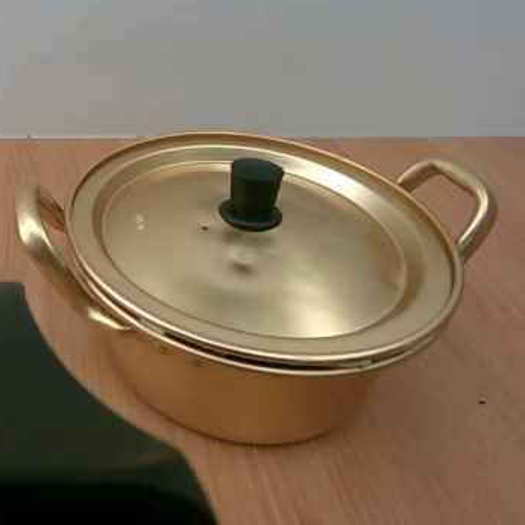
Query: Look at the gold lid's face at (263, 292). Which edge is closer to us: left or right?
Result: Left.
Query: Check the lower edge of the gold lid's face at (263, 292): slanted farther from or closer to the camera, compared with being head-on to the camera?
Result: Closer.
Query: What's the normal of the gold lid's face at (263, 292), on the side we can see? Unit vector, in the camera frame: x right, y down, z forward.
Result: x=0.18, y=-0.79, z=-0.59
